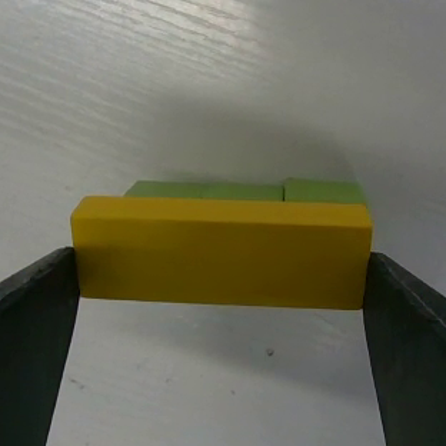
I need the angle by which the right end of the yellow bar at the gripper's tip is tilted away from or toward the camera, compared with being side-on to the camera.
toward by 7 degrees
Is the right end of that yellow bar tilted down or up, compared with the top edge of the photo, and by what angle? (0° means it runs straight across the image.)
0 degrees
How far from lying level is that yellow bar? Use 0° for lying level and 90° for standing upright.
1 degree
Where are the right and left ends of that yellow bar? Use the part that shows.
(370, 253) and (70, 253)
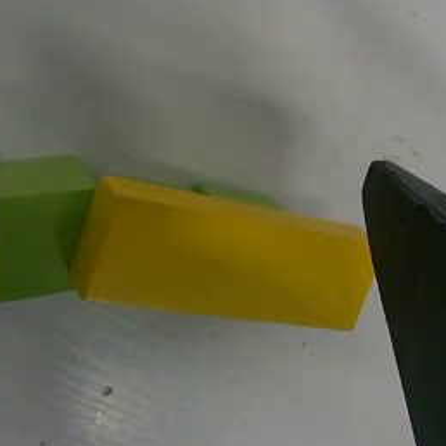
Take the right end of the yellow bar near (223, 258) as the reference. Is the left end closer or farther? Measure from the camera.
closer
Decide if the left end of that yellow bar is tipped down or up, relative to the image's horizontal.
up
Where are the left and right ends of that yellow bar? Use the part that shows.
(79, 233) and (372, 284)
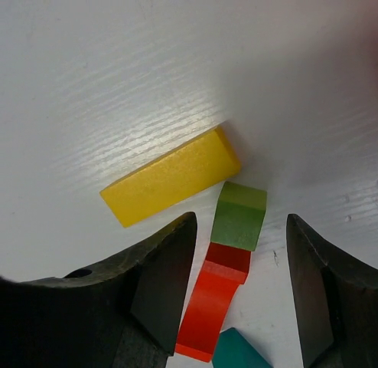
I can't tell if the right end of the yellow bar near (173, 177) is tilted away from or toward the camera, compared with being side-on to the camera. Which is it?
toward
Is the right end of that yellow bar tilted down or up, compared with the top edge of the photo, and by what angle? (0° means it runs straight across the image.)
up by 29 degrees
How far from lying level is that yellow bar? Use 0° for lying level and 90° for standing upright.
1 degree
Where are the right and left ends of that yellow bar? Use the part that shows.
(231, 146) and (111, 212)
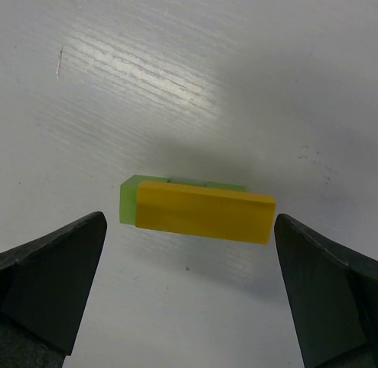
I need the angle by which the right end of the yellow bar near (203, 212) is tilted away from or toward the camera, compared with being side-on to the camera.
toward by 2 degrees
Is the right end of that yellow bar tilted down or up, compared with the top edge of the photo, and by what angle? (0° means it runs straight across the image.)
down by 9 degrees
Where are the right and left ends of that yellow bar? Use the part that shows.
(273, 223) and (135, 202)
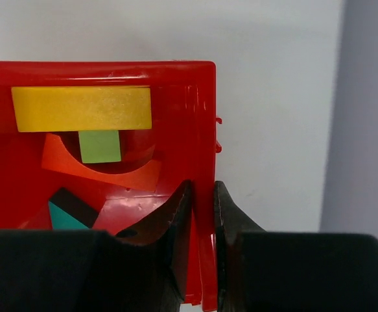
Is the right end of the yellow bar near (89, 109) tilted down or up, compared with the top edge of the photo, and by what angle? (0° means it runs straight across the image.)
0 degrees
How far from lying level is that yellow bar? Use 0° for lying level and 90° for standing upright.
21 degrees
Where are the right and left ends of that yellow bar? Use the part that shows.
(150, 109) and (13, 108)
